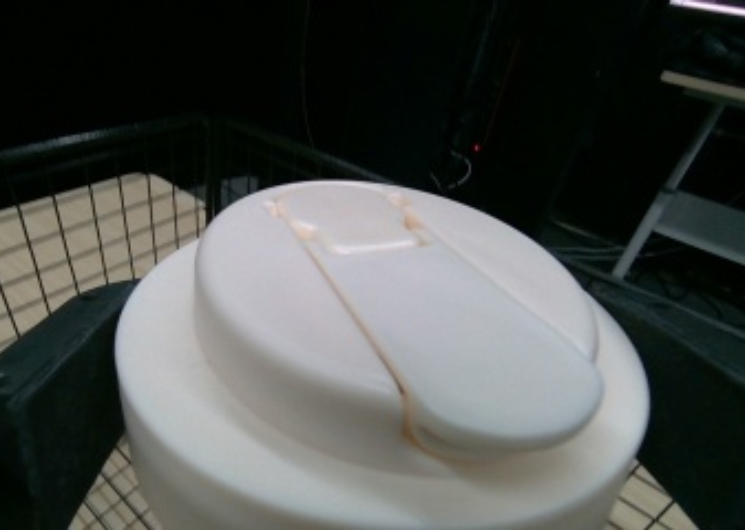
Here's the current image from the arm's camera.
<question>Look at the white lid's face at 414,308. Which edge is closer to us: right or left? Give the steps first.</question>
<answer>Normal (right, down, forward): x=0.15, y=-0.80, z=-0.59
Result: Left</answer>
